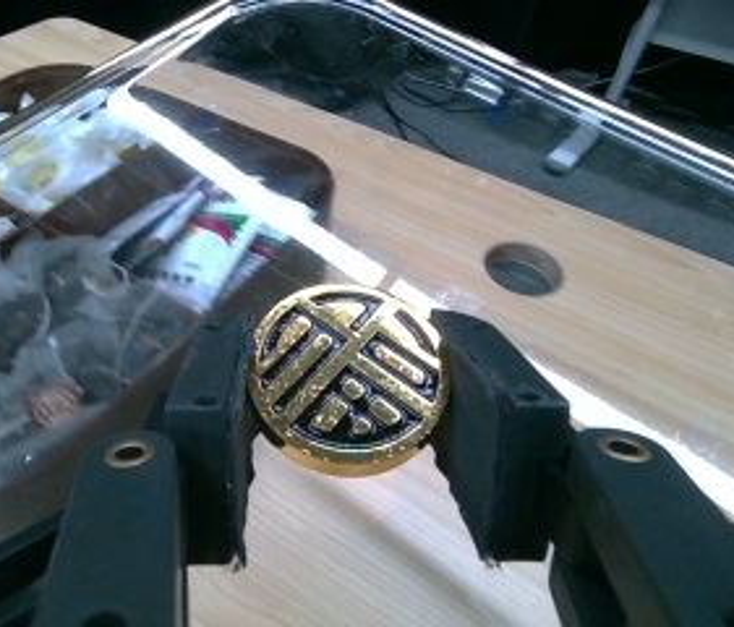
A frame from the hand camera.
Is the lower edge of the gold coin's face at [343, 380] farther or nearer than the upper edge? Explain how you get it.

Normal (right, down, forward): [0.04, -0.51, -0.86]
Result: Nearer

